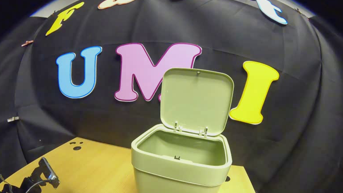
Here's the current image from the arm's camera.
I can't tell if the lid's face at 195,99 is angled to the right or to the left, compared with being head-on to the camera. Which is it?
left
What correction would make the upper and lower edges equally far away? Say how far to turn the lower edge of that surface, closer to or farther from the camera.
turn it closer to the camera by 6 degrees
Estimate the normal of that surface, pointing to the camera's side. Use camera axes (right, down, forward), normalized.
x=-0.32, y=0.08, z=-0.94
